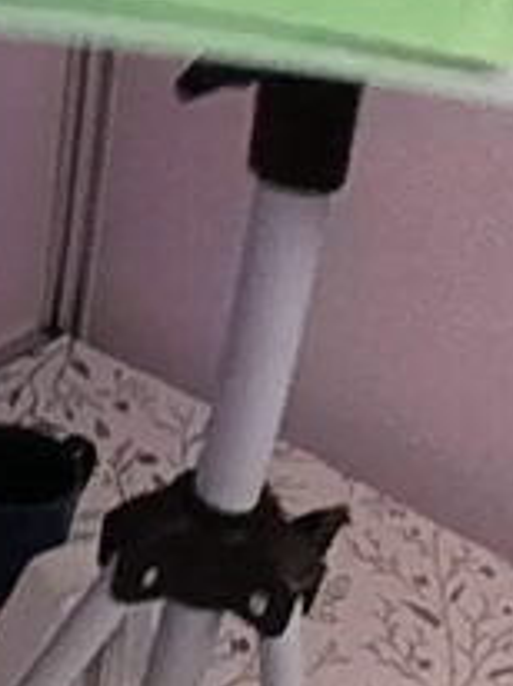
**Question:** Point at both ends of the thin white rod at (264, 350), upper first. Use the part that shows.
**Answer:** (297, 188) and (224, 510)

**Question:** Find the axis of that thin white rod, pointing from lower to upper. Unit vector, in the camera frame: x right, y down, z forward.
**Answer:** x=0.20, y=-0.86, z=-0.48

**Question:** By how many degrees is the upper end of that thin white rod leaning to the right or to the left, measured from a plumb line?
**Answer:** To the left by 1 deg.

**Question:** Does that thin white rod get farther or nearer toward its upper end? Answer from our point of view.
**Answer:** Nearer.

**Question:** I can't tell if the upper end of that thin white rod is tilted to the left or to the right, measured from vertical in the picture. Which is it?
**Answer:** To the right.

